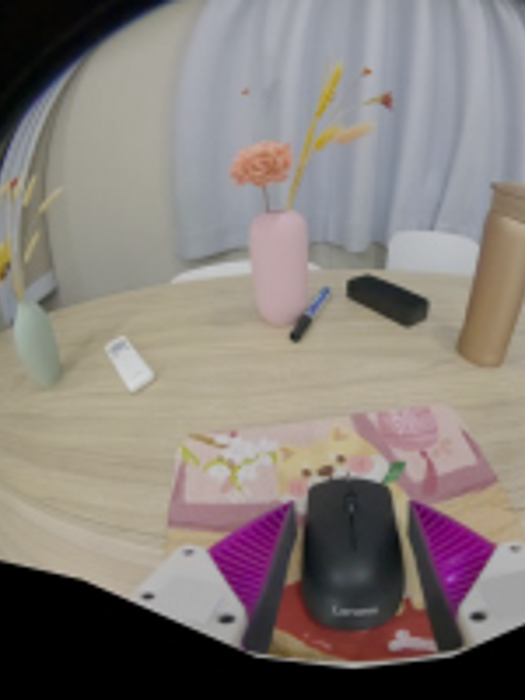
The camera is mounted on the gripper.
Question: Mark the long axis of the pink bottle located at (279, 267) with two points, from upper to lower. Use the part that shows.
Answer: (276, 211) and (284, 324)

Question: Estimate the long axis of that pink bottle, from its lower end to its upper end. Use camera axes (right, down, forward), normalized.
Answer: (-0.14, -0.83, -0.54)

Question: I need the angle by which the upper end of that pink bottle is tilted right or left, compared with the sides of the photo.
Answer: 4 degrees left

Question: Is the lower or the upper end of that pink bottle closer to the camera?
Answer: Upper

